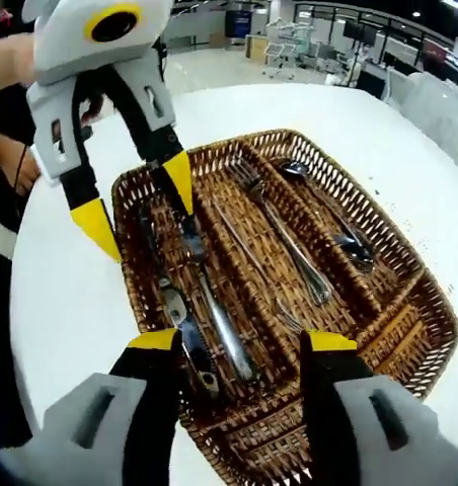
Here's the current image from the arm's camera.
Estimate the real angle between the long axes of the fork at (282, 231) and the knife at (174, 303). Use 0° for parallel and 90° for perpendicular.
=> 5 degrees.
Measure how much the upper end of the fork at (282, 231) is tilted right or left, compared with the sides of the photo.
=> 33 degrees left.
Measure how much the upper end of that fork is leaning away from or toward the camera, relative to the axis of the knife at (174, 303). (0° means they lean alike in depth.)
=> 2 degrees toward the camera.
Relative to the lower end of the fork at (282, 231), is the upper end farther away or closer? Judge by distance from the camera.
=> Farther away.
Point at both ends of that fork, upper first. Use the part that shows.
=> (236, 161) and (325, 302)
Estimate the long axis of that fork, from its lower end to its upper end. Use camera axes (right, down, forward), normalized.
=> x=-0.41, y=-0.81, z=0.42
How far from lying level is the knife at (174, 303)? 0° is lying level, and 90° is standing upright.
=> 0 degrees.
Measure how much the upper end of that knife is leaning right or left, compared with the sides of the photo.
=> 23 degrees left.
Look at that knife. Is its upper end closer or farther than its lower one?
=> Farther.
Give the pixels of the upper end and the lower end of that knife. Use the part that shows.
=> (140, 206) and (220, 394)
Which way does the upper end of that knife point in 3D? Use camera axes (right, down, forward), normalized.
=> x=-0.46, y=-0.76, z=0.46
